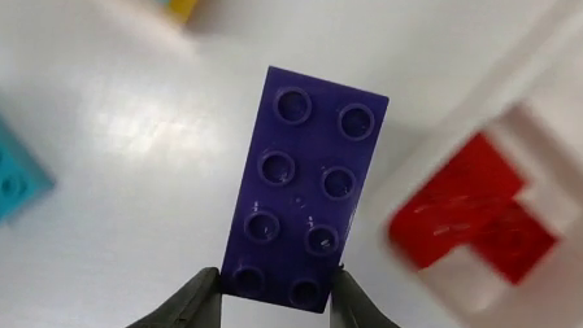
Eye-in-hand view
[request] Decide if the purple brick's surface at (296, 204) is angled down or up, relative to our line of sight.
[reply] down
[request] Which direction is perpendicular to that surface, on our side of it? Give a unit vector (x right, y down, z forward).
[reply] (0.08, 0.18, -0.98)
